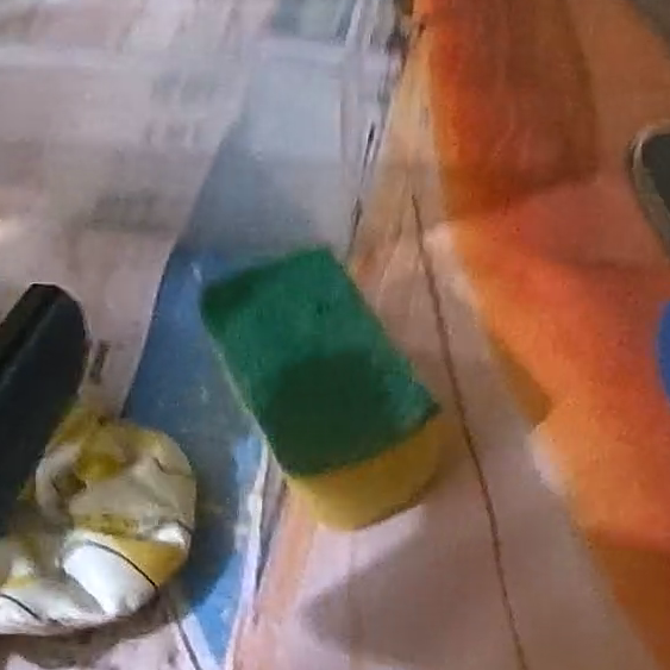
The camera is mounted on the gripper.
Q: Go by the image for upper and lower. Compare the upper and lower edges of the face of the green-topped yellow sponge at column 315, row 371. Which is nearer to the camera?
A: The lower edge
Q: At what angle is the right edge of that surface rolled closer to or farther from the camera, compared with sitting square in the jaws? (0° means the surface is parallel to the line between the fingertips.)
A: 5° closer to the camera
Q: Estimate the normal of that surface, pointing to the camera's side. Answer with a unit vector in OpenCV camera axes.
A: [-0.11, -0.64, -0.76]
